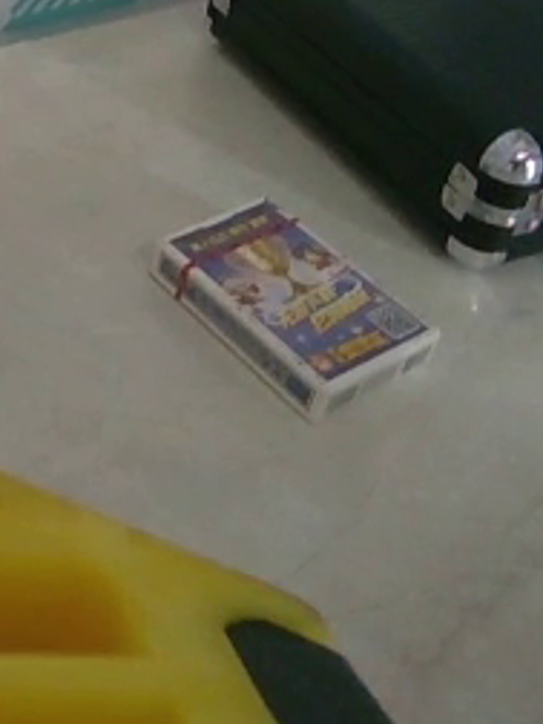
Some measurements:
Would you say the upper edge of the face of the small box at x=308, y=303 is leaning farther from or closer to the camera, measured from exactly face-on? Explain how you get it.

Normal (right, down, forward): (0.22, -0.67, -0.70)
Result: Farther from the camera.

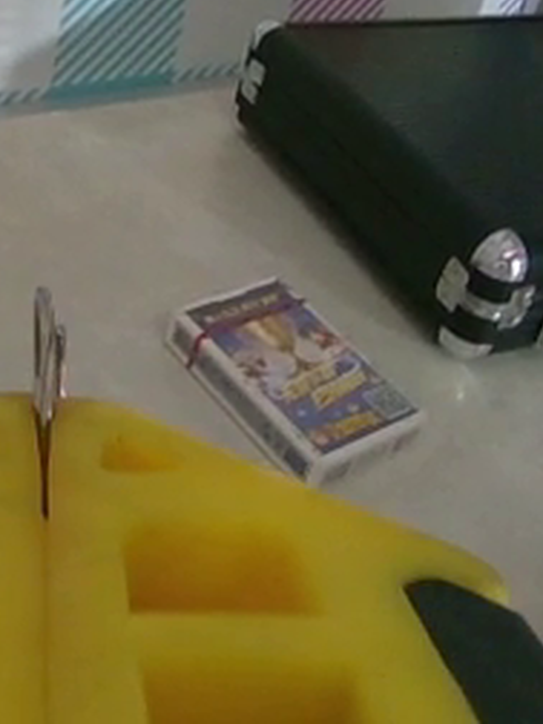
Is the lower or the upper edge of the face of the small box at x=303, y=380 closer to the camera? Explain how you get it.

Normal (right, down, forward): (0.26, -0.71, -0.65)
Result: The lower edge.

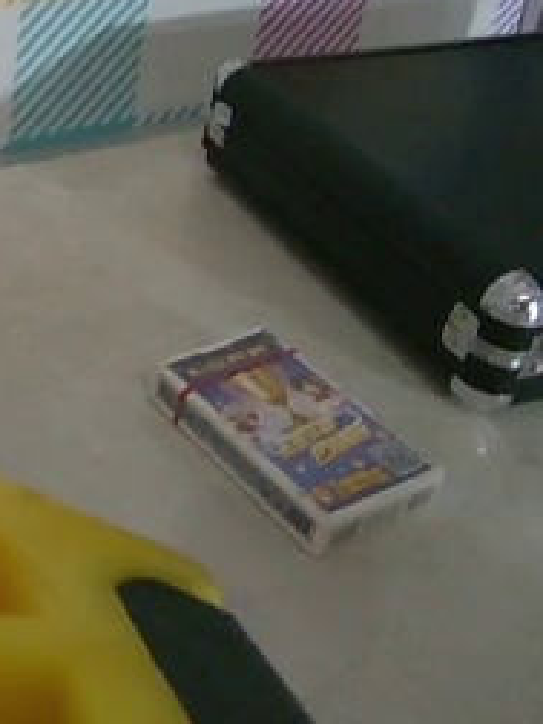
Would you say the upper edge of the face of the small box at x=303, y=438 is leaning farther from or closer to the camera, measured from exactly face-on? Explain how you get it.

Normal (right, down, forward): (0.23, -0.75, -0.62)
Result: Farther from the camera.

